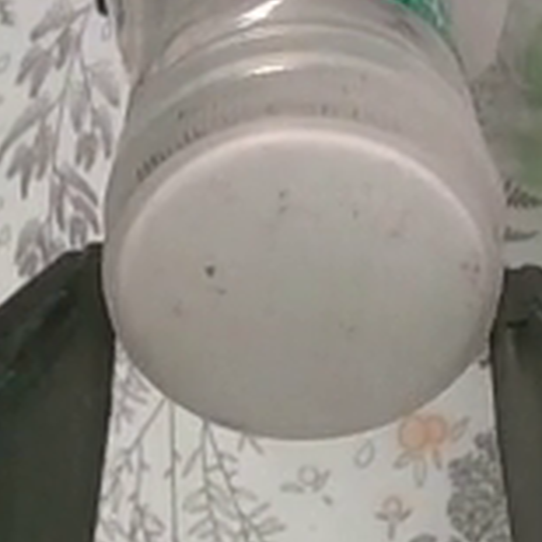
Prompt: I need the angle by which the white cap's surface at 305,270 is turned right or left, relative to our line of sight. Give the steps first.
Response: Normal (right, down, forward): [0.01, 0.56, -0.83]
Result: right by 2 deg

